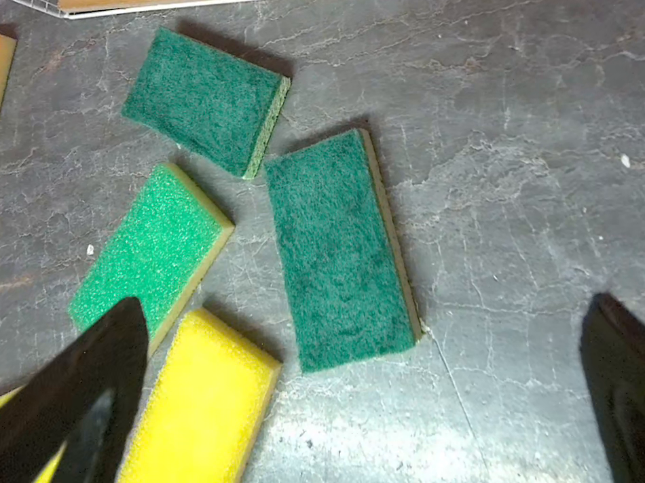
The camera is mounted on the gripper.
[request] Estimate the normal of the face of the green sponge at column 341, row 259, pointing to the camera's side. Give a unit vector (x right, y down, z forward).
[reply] x=-0.40, y=0.07, z=-0.91
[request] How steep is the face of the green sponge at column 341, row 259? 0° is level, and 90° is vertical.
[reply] 1°
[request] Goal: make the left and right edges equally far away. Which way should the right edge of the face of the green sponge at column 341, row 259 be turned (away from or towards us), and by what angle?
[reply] turn it away from us by 22°
